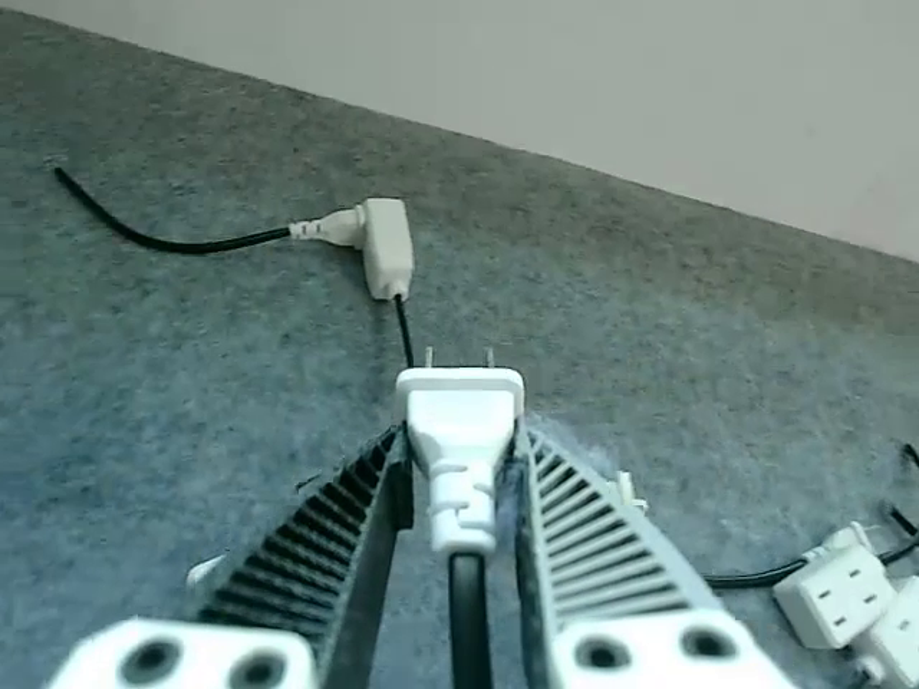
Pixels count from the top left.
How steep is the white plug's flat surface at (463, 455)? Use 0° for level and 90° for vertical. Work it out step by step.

Normal (right, down, forward): x=-0.03, y=-0.63, z=-0.77
Up: x=0.31, y=-0.59, z=-0.75
Result: 20 degrees.

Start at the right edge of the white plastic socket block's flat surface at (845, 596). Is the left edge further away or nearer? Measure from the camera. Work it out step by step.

Normal (right, down, forward): x=0.30, y=-0.54, z=-0.79
Result: Nearer.

